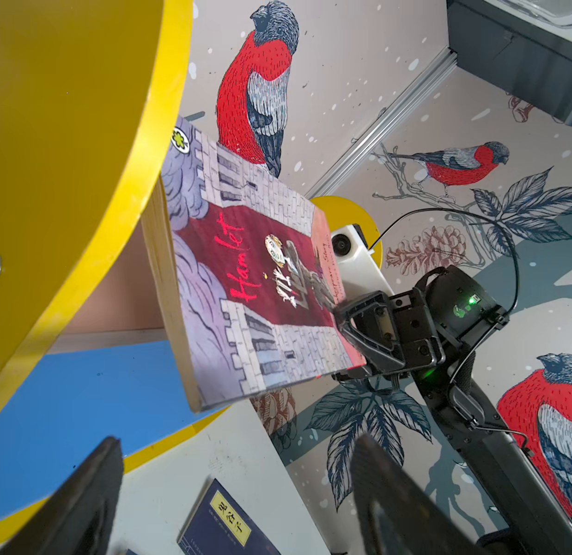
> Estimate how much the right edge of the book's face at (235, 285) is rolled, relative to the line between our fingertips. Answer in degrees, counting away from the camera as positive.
49
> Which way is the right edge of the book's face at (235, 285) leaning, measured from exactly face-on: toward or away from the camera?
away
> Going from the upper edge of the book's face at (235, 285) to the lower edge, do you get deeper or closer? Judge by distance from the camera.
closer
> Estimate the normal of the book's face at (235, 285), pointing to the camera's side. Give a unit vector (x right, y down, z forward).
x=0.84, y=-0.35, z=-0.42
